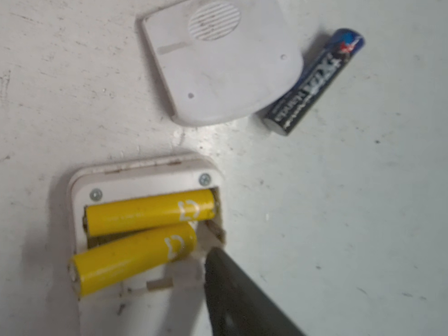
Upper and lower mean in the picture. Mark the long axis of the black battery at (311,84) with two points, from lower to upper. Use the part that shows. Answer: (273,131) and (355,32)
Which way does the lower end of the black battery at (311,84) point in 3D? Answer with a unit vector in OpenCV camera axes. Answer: x=-0.64, y=0.76, z=-0.12
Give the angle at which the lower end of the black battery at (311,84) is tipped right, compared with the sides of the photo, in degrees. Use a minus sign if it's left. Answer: -40
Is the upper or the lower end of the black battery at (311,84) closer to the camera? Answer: lower
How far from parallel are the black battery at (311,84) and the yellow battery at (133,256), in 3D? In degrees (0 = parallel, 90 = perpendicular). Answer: 39°
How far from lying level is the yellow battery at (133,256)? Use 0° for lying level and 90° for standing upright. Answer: 11°
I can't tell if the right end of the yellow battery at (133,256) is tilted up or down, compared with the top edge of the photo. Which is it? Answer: up
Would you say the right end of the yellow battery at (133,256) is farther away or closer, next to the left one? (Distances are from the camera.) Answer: farther away
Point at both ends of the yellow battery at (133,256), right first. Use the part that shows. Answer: (196,233) and (71,279)
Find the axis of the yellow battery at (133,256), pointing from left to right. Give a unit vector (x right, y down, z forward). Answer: x=0.77, y=-0.28, z=0.57
